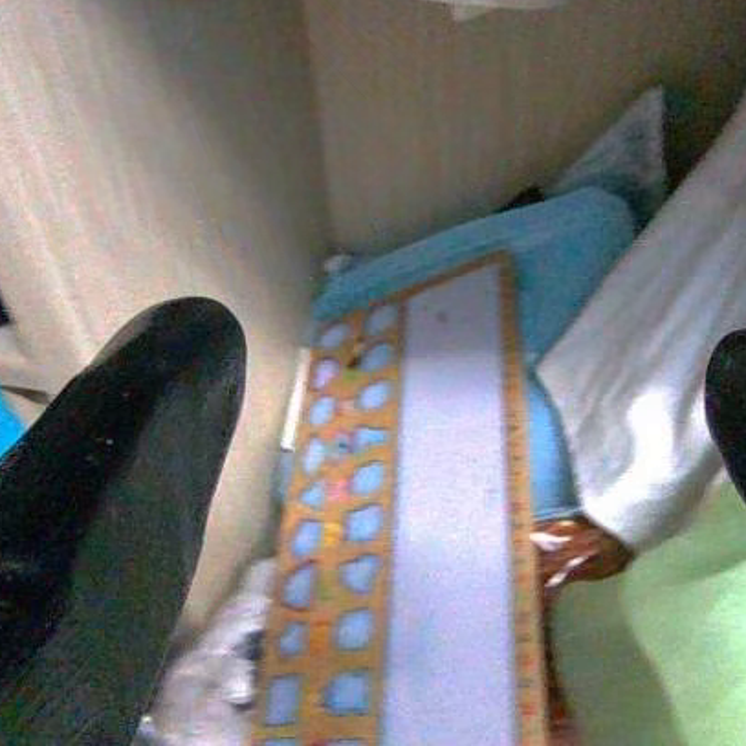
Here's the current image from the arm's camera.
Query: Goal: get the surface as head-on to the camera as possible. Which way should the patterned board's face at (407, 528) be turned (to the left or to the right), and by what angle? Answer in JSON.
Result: {"turn": "right", "degrees": 35}
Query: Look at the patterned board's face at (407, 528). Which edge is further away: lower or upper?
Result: the upper edge
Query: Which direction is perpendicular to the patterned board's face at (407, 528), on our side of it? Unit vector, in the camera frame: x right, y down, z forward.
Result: [-0.56, -0.51, -0.66]
